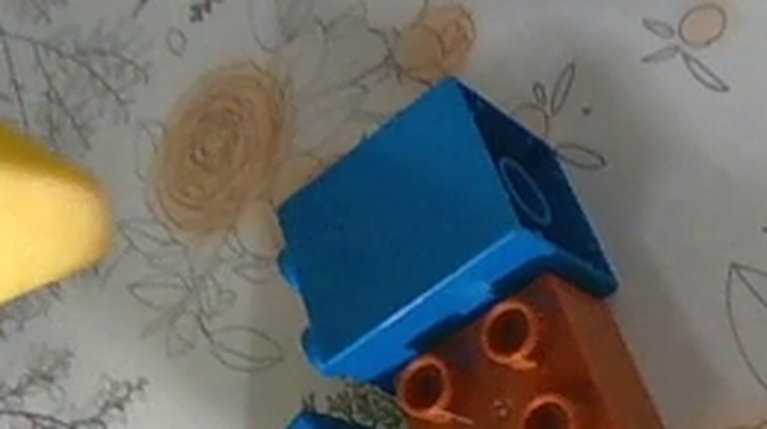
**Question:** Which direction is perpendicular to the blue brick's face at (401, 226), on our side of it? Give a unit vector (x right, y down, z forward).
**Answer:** (-0.61, -0.33, -0.72)

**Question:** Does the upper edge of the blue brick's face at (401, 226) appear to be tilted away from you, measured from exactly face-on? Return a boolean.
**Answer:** true

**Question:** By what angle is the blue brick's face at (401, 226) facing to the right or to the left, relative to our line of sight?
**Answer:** to the left by 39 degrees

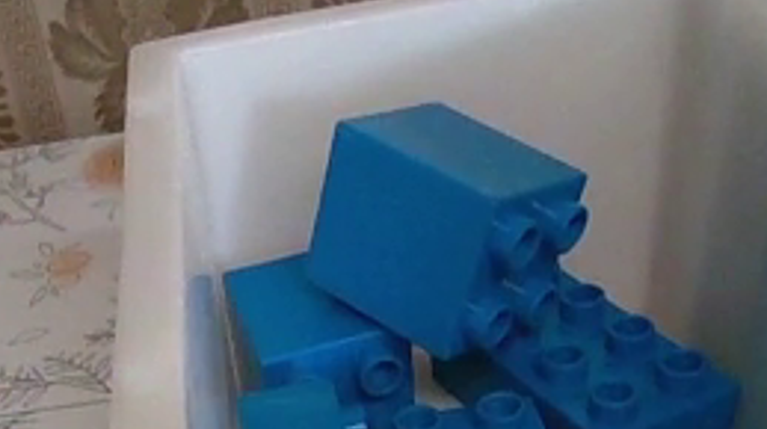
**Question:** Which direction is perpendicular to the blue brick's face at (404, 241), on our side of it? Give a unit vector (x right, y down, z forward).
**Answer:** (-0.64, 0.08, -0.76)

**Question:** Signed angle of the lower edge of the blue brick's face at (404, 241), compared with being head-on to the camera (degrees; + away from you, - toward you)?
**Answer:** 7

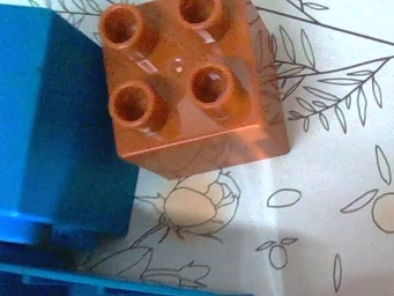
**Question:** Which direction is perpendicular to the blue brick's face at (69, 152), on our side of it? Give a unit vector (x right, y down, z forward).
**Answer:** (0.88, 0.03, -0.48)

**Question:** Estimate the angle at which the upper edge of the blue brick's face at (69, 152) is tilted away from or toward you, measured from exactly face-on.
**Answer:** toward me by 1 degree

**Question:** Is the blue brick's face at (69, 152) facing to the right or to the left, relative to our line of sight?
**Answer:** to the right

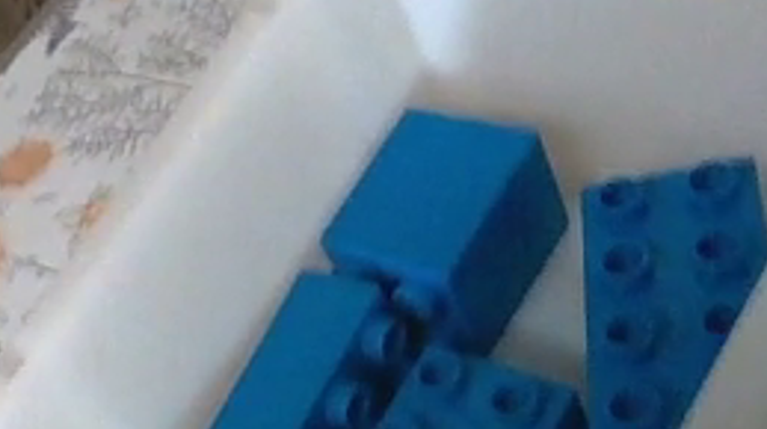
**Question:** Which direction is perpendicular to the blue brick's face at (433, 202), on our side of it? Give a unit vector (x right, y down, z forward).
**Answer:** (-0.33, -0.59, -0.74)

